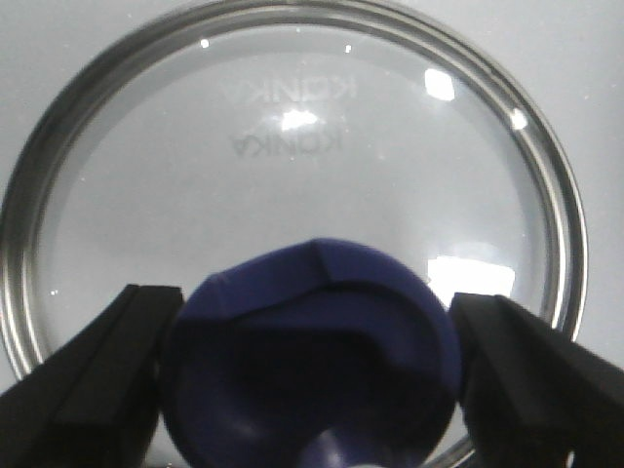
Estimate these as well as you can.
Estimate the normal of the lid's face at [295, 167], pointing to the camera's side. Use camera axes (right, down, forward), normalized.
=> x=0.06, y=0.23, z=-0.97
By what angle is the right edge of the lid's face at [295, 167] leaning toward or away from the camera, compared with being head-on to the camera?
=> 2 degrees away.
